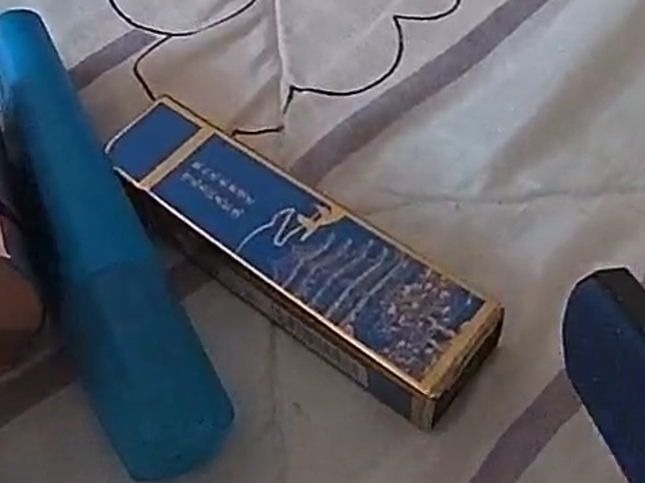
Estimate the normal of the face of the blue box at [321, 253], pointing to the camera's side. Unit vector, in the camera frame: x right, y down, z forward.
(-0.05, -0.56, -0.83)
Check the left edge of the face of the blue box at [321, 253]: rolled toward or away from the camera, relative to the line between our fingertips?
Away.
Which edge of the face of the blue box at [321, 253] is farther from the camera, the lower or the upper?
Upper.
